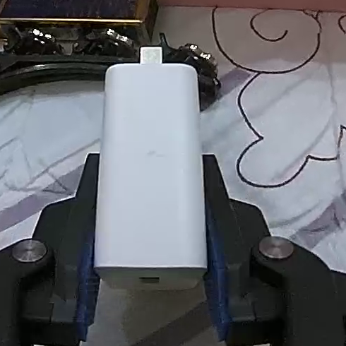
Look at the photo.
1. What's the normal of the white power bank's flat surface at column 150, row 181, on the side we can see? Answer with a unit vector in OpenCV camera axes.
[-0.02, -0.36, -0.93]
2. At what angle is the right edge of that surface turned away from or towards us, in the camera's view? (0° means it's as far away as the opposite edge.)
4° towards.
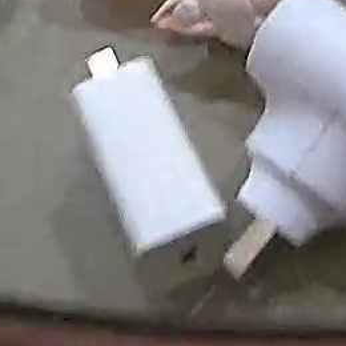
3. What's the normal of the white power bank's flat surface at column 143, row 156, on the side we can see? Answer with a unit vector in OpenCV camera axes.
[-0.14, -0.38, -0.91]
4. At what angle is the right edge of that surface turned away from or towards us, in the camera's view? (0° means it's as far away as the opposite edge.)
11° towards.
